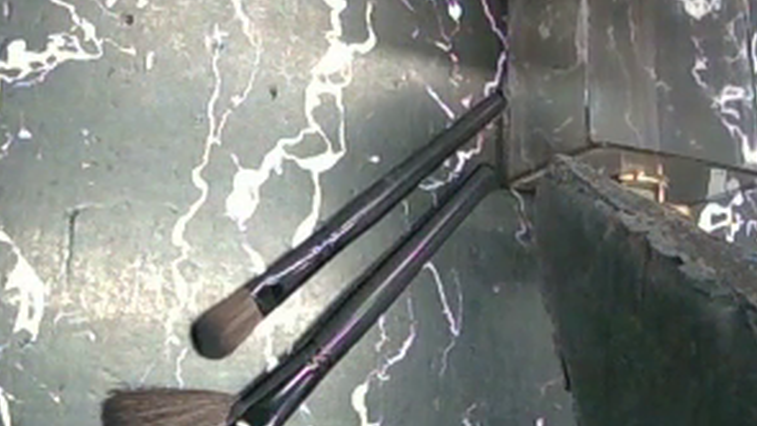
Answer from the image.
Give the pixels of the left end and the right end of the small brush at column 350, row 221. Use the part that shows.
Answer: column 195, row 349 and column 503, row 95
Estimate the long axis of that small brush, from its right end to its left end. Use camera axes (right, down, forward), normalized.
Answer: (-0.70, 0.58, -0.42)
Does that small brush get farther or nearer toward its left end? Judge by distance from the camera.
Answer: nearer
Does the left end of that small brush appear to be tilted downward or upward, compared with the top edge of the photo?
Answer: downward
